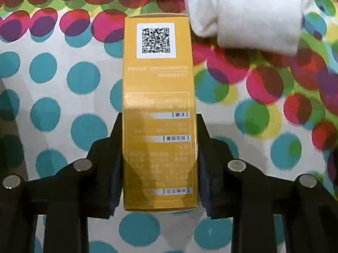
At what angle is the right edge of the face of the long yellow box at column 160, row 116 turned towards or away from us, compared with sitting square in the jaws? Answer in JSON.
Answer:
{"direction": "away", "degrees": 1}
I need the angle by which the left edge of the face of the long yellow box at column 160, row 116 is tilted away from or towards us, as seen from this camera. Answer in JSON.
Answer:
{"direction": "towards", "degrees": 2}
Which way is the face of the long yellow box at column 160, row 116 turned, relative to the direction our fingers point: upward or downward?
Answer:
Up.
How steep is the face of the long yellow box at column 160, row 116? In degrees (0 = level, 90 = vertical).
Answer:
6°.
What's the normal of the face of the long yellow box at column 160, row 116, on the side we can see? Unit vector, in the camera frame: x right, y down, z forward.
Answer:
[0.08, -0.05, -1.00]
